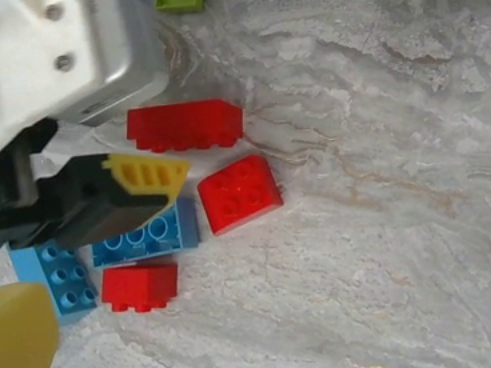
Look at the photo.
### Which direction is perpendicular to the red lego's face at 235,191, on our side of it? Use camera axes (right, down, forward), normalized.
x=-0.49, y=0.00, z=-0.87

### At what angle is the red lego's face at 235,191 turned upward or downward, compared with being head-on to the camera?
downward by 1 degree

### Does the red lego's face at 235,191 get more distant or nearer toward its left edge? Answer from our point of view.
more distant

